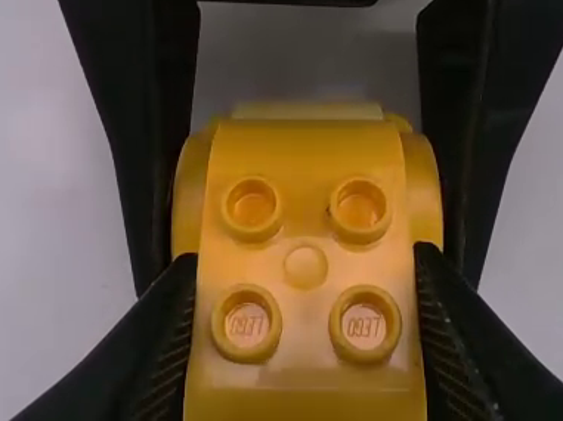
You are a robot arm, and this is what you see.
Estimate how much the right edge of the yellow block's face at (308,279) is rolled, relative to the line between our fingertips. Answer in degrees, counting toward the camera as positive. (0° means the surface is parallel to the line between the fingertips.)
-1
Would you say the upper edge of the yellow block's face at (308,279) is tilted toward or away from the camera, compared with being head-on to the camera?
away
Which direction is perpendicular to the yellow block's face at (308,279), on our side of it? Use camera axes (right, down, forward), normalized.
[-0.03, -0.33, -0.94]
